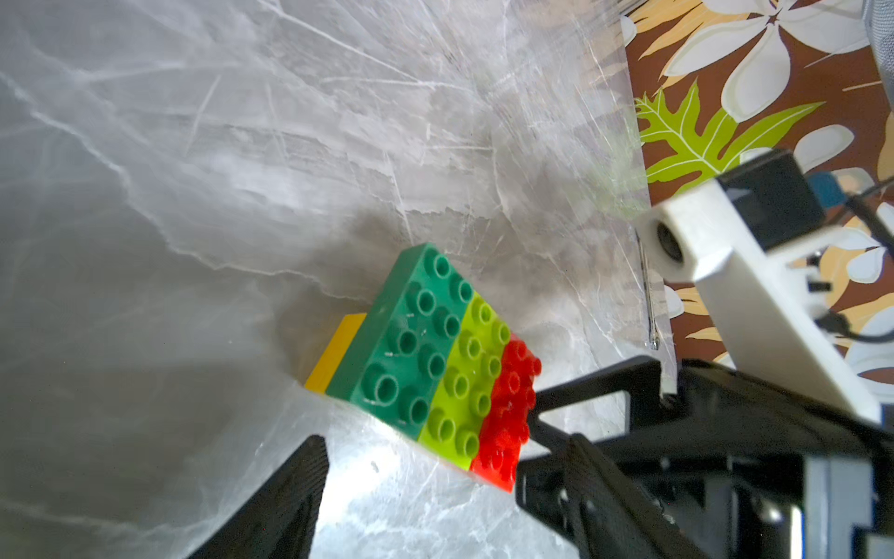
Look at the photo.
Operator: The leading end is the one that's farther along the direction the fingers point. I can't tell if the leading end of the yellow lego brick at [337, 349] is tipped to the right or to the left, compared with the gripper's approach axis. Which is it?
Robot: right
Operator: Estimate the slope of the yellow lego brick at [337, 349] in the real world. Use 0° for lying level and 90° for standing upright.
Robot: 7 degrees
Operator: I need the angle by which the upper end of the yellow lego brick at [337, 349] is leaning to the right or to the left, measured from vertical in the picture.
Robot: right by 30 degrees
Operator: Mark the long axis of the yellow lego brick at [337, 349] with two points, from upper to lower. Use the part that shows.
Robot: [359, 310] and [312, 392]
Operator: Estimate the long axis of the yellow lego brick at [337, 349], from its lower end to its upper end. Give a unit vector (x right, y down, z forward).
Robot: x=0.43, y=-0.82, z=0.37
